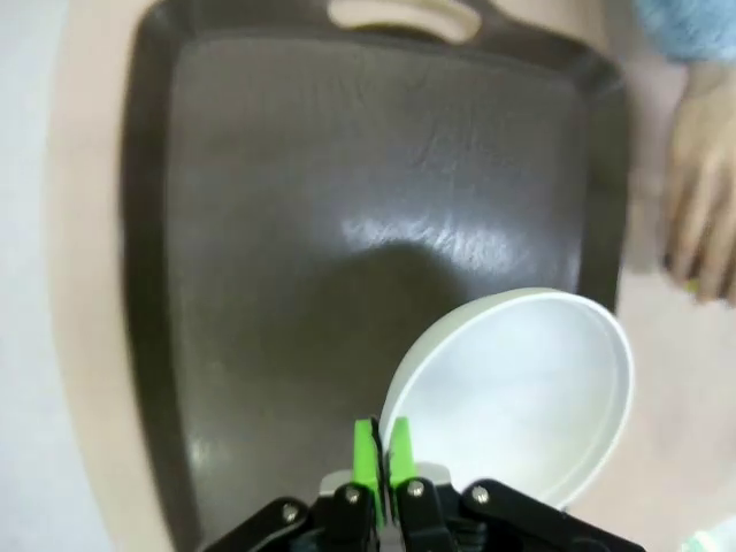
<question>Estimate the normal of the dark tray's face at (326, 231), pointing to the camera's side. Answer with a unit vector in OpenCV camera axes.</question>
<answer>[0.17, 0.18, -0.97]</answer>
